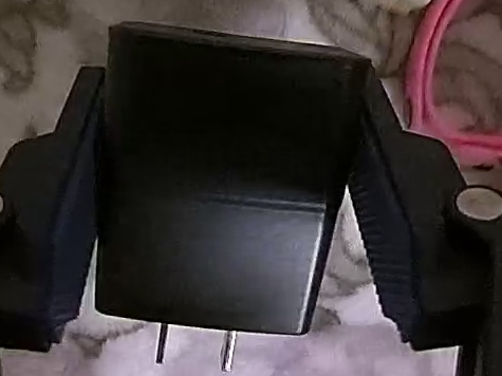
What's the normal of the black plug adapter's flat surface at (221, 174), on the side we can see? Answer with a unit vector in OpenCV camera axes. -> (-0.03, 0.36, -0.93)
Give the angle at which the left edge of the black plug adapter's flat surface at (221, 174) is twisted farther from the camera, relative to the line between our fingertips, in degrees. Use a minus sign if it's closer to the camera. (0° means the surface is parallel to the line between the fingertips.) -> 5
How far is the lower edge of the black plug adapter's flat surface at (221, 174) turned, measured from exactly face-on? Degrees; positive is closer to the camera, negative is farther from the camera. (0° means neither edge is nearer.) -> -20
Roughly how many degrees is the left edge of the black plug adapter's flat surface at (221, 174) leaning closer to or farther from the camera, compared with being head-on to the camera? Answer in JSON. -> {"direction": "farther", "degrees": 5}
